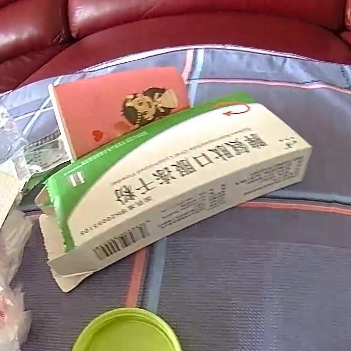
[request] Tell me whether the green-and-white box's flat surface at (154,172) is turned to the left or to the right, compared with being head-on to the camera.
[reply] Left.
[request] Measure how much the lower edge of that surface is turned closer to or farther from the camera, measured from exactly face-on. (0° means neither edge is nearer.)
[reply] 48° closer.
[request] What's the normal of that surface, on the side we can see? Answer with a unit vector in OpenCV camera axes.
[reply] [-0.15, -0.72, -0.68]
